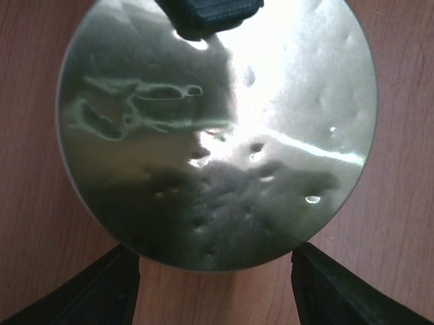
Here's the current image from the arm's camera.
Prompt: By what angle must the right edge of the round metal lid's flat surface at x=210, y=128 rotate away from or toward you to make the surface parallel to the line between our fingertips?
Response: Turn it toward me by 6 degrees

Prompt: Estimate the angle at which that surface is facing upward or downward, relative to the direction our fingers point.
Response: Upward by 18 degrees

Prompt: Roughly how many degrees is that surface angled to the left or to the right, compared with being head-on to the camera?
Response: To the right by 5 degrees

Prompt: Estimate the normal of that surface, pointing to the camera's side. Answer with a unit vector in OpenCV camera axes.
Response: (0.10, 0.12, -0.99)

